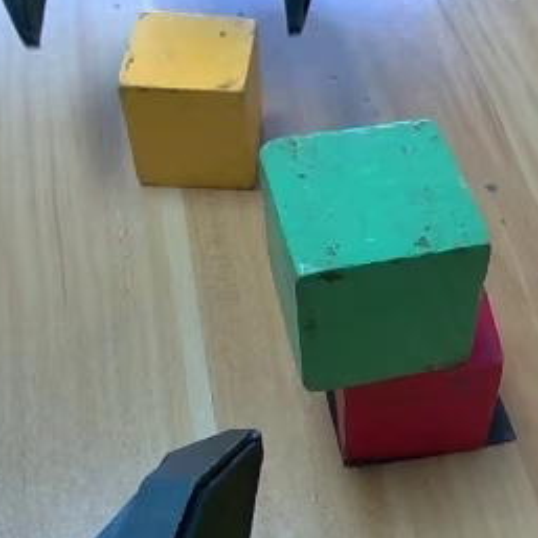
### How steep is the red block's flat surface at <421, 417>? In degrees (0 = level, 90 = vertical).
87°

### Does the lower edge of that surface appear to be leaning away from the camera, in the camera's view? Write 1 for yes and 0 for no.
1

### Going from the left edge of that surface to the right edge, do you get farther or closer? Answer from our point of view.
farther

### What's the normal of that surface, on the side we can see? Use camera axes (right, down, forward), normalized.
x=0.07, y=0.68, z=-0.73

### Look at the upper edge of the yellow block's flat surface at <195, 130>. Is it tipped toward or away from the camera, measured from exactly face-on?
toward the camera

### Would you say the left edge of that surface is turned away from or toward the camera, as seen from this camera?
away from the camera

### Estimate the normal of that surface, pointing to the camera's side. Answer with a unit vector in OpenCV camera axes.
x=-0.10, y=0.72, z=-0.69

